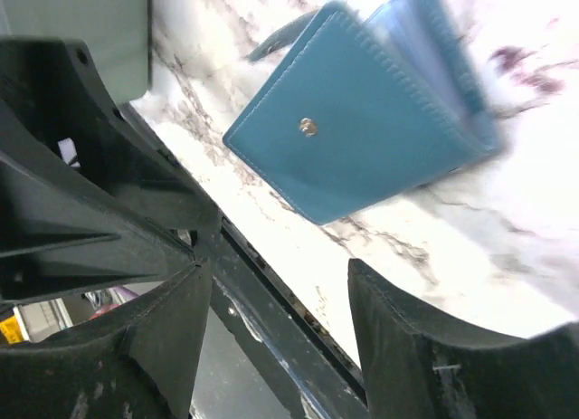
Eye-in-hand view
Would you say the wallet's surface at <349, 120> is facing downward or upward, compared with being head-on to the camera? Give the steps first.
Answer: Normal (right, down, forward): (-0.45, 0.71, -0.53)
Result: Down
